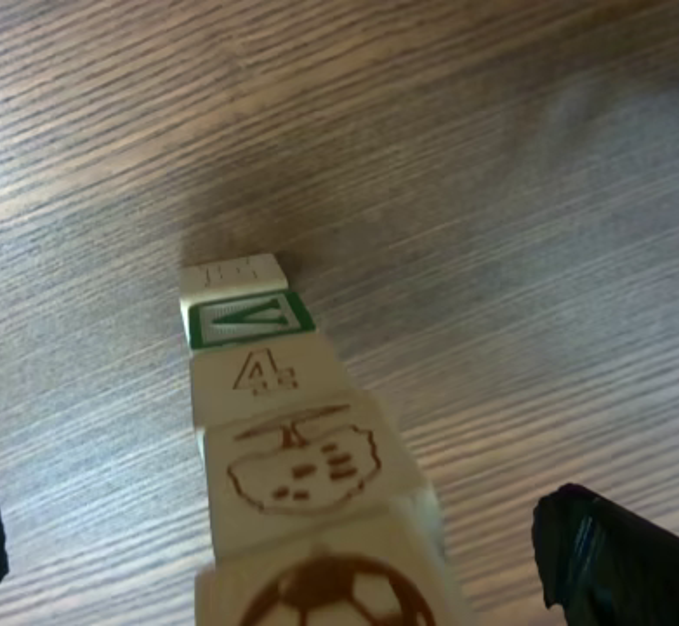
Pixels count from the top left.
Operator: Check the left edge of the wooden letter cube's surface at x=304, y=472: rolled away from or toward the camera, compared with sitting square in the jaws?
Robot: away from the camera
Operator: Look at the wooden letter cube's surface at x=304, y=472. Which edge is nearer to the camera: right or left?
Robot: the right edge
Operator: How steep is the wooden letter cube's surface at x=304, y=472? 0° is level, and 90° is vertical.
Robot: 89 degrees
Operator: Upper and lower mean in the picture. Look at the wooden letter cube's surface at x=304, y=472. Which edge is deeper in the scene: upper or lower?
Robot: the upper edge
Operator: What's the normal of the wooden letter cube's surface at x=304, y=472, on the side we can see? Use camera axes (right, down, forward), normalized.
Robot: [-0.13, -0.90, -0.43]
